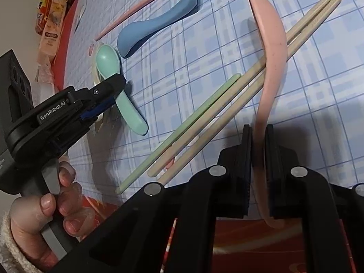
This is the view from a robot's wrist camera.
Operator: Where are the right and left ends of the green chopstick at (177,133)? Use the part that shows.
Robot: (240,73) and (116,193)
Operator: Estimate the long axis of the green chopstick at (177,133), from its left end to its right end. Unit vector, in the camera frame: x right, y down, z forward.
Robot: (0.56, -0.52, -0.64)
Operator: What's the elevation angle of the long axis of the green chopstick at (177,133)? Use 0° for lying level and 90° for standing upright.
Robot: 1 degree.
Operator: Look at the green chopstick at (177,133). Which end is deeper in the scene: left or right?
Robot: Left.
